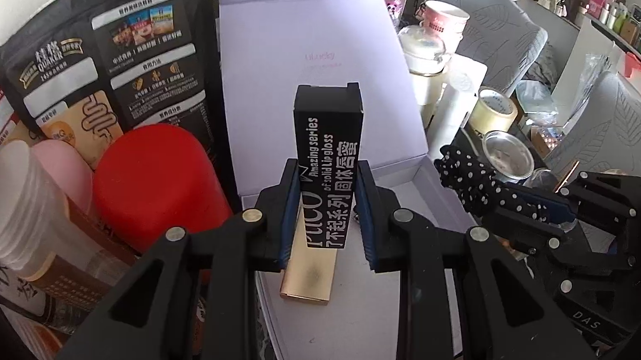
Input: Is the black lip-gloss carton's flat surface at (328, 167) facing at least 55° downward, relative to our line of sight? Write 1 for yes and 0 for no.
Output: 0
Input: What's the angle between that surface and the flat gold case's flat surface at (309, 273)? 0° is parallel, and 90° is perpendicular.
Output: 84°
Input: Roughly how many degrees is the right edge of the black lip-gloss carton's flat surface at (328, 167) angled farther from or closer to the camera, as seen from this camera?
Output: 3° closer
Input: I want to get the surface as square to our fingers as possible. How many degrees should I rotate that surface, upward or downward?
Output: turn it 17° up
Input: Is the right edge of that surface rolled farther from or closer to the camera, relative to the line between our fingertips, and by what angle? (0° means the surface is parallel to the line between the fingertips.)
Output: 4° closer
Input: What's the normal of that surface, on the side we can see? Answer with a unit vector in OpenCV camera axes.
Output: [-0.06, 0.76, -0.64]
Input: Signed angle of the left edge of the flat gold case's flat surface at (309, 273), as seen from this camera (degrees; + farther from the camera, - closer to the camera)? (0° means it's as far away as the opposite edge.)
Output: -2
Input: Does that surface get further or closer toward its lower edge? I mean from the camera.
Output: closer
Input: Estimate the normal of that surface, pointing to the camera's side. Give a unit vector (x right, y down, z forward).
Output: [0.06, -0.56, -0.82]
